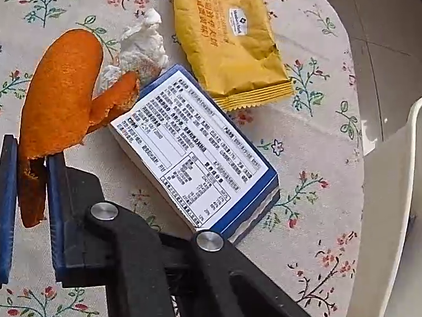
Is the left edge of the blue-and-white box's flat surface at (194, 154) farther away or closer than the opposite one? closer
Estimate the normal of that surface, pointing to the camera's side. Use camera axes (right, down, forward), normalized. (0.28, -0.27, -0.92)
